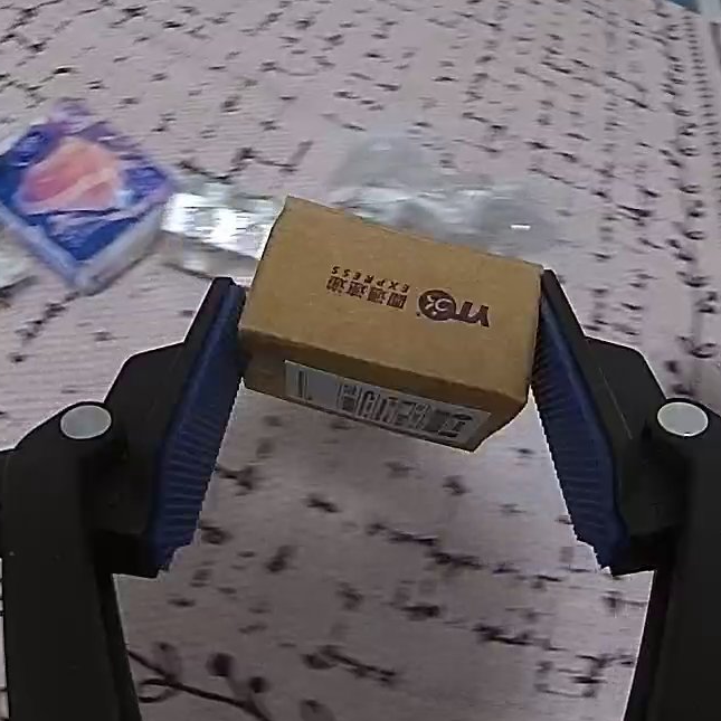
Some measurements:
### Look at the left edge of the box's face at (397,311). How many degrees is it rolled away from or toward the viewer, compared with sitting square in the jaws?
toward the viewer by 6 deg

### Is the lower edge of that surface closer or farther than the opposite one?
closer

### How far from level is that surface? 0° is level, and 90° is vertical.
16 deg

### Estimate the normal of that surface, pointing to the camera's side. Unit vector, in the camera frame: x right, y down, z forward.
[0.10, -0.30, -0.95]

